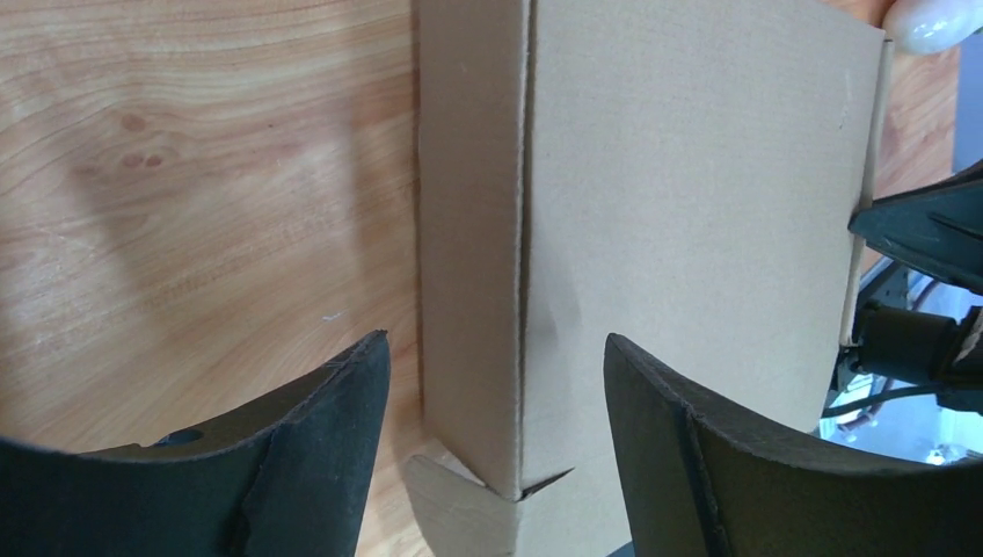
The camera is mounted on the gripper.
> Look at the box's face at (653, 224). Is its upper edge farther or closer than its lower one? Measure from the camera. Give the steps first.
Normal (right, down, forward): x=0.58, y=0.17, z=-0.80
Result: closer
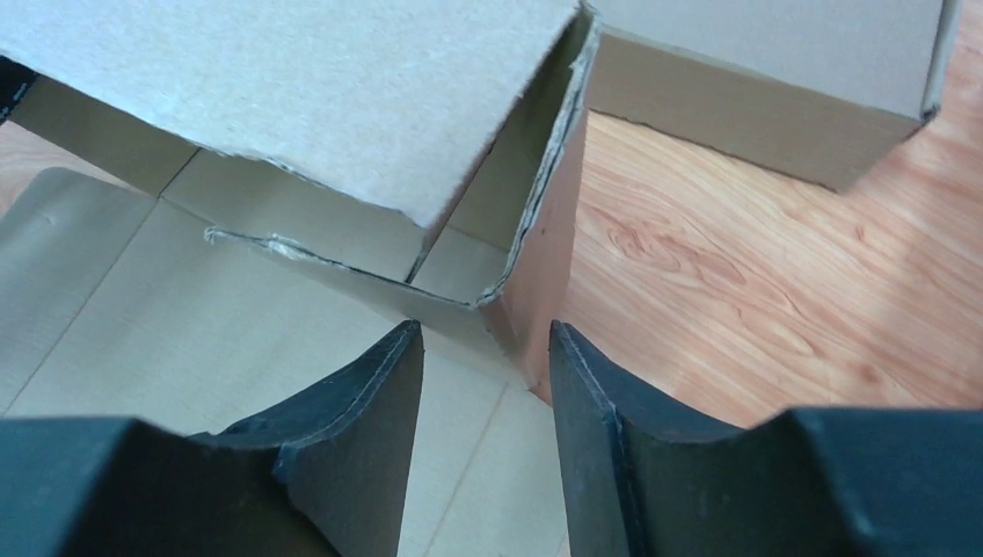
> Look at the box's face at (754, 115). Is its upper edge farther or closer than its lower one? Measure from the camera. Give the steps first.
Normal (right, down, forward): x=-0.39, y=0.85, z=-0.35
Result: closer
